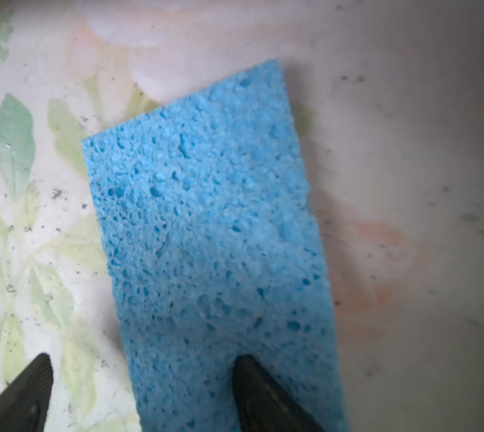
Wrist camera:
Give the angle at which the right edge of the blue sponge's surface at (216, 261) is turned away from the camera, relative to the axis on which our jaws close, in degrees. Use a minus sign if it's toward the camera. -17
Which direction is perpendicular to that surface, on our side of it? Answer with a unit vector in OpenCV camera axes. [0.10, -0.05, -0.99]
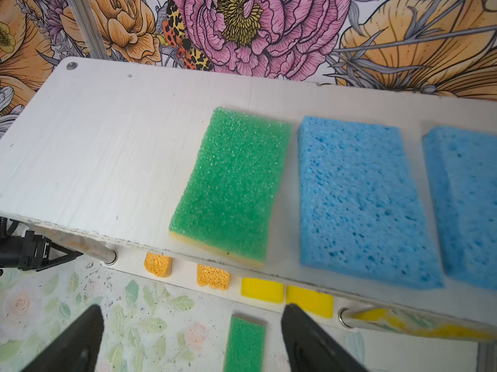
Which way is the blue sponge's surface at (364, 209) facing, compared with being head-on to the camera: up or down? up
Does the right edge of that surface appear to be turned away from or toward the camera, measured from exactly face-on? away
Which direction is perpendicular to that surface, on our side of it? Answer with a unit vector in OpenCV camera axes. [0.18, -0.49, -0.85]
